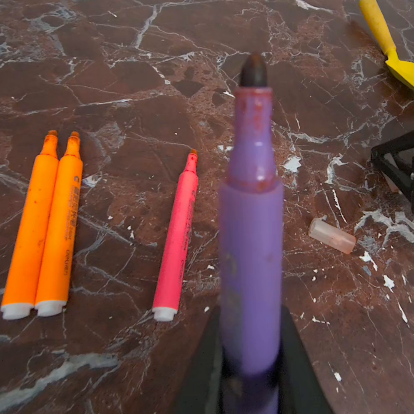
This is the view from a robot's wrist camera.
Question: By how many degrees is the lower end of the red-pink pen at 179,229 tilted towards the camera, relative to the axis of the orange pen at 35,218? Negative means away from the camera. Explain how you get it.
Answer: Ends: lower 163,321; upper 193,149
Axis, upper to lower (right, down, forward): x=-0.11, y=0.90, z=-0.43
Other ends: lower 13,319; upper 53,130
Other axis, upper to lower: x=0.11, y=0.90, z=-0.41
Result: 0

